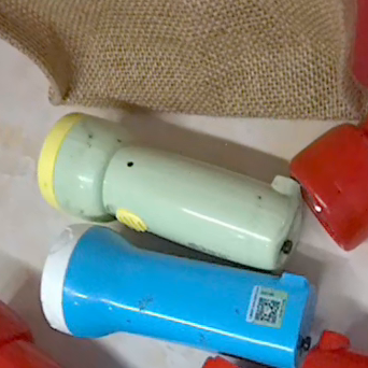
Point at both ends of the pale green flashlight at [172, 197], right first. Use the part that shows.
[294, 241] and [41, 150]
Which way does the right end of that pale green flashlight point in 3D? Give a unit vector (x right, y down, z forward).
[0.88, 0.28, -0.39]
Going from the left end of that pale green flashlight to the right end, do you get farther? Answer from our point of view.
No.
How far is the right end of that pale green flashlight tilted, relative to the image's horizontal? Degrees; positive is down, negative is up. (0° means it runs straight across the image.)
20
